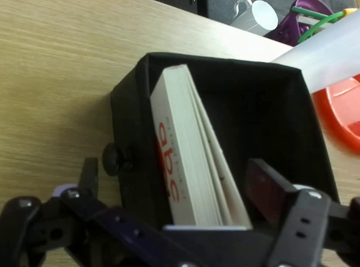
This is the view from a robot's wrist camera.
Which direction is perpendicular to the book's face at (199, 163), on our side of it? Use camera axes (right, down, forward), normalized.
[0.17, -0.15, -0.97]
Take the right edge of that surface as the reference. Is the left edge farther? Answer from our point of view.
no
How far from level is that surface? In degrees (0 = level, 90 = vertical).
25°
